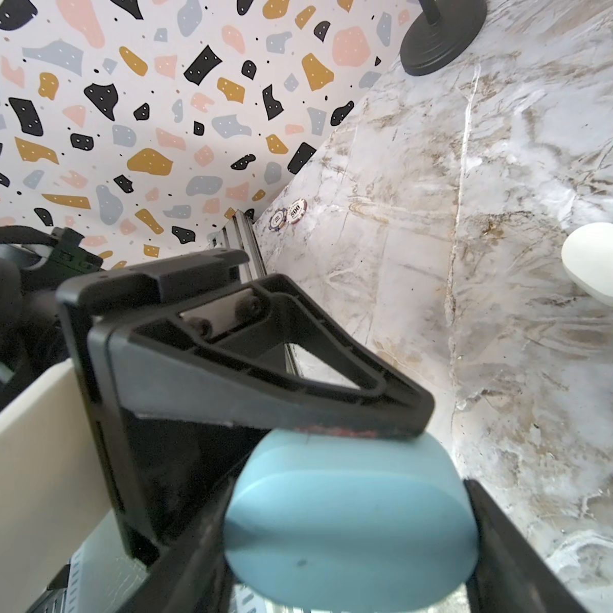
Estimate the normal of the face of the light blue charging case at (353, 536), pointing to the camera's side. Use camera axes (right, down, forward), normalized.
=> (-0.14, 0.23, -0.96)
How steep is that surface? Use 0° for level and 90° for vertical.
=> 51 degrees
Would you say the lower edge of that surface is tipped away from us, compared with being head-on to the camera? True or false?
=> True
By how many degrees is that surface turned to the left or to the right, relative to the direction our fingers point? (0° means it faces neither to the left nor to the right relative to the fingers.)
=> 0 degrees
